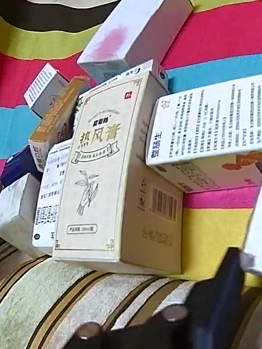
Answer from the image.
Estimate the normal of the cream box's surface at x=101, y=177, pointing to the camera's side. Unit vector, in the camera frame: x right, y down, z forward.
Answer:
(-0.61, -0.37, -0.70)
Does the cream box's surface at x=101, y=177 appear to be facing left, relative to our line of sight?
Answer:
Yes
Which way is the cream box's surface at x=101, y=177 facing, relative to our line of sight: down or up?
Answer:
Up
